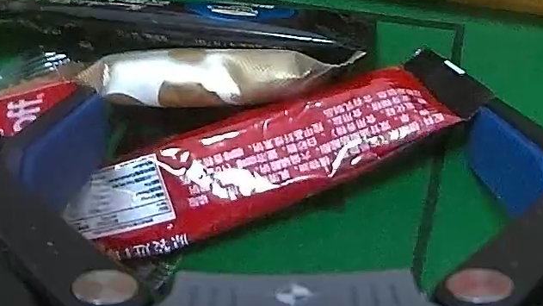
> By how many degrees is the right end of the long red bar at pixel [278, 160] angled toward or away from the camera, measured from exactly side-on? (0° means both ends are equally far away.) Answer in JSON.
{"direction": "away", "degrees": 7}
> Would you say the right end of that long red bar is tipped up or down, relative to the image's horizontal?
up
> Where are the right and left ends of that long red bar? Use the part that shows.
[478, 70] and [73, 235]
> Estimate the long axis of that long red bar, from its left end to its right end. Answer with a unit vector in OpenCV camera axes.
(0.92, -0.38, 0.11)
